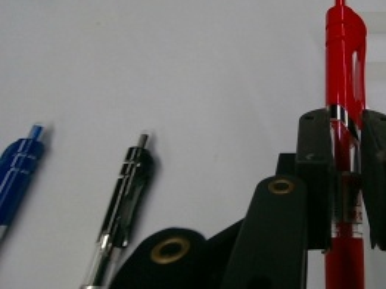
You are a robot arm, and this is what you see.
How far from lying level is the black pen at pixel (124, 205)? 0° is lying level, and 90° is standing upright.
1°

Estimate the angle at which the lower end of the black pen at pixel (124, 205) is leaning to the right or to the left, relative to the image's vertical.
to the left by 20°

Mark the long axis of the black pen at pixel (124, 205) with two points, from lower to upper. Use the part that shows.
(94, 288) and (149, 135)

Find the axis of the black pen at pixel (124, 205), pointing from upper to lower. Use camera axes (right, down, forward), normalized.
[-0.24, 0.93, -0.28]

